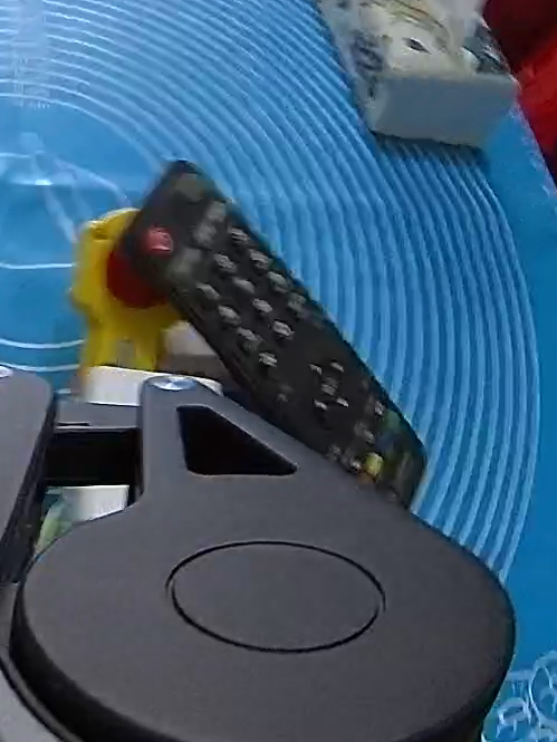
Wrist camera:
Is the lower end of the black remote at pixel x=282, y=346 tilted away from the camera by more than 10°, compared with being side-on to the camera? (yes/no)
yes
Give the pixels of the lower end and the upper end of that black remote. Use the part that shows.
x=408, y=502 and x=142, y=196
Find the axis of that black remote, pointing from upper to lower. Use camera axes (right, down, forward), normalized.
x=0.63, y=0.66, z=0.41
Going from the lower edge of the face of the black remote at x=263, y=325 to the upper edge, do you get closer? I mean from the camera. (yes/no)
no
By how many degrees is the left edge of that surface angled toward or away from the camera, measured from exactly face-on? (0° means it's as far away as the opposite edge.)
toward by 44°
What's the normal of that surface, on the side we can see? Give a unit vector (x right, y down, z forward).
x=0.69, y=-0.23, z=-0.69
